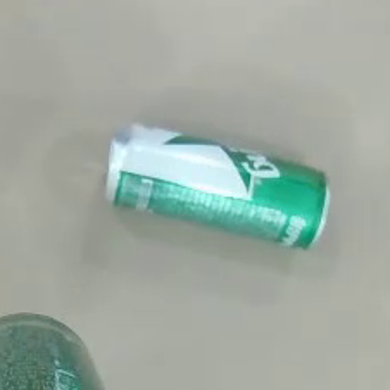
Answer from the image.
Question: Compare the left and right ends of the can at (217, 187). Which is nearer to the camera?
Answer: the left end

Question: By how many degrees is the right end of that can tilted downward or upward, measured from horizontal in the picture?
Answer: 15 degrees downward

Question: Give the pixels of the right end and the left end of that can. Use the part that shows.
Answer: (326, 217) and (108, 160)

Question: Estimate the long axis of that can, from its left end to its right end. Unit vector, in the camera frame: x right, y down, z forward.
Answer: (0.97, 0.24, 0.11)

